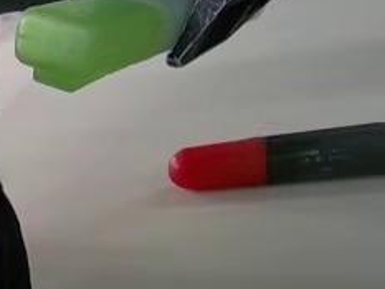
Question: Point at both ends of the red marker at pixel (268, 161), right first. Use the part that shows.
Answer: (384, 149) and (169, 172)

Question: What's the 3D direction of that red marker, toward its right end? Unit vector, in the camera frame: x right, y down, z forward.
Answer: [1.00, -0.08, 0.03]

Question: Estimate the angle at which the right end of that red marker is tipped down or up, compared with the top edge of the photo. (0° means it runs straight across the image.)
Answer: Up by 6 degrees

